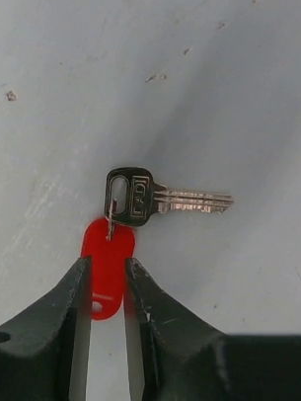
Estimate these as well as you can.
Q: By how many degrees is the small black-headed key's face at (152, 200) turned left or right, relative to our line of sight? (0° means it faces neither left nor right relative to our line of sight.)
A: Right by 6 degrees
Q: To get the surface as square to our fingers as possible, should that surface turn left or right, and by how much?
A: 0 degrees
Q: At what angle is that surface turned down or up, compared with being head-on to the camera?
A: Down by 5 degrees
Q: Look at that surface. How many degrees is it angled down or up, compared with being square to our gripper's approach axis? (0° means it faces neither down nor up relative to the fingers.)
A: Up by 43 degrees
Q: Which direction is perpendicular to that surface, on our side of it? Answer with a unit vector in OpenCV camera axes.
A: x=0.09, y=0.08, z=-0.99
